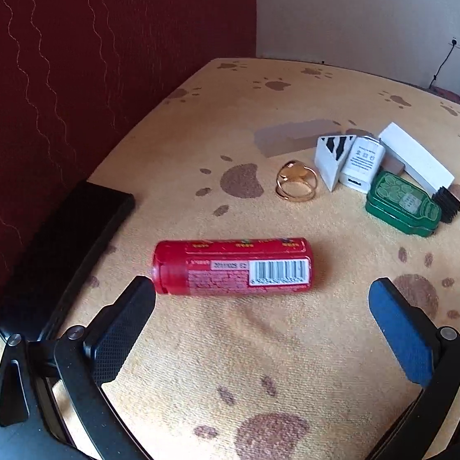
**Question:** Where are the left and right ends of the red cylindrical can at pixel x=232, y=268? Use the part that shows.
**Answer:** x=151, y=267 and x=313, y=265

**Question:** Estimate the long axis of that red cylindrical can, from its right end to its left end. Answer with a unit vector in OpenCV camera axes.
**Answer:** x=-1.00, y=0.01, z=0.04

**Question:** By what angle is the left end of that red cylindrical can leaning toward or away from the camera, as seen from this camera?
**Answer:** 2° away from the camera

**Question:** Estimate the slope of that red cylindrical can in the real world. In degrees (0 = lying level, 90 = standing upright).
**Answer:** 1°

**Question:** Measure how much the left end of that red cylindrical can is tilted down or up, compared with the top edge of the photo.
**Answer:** 1° down

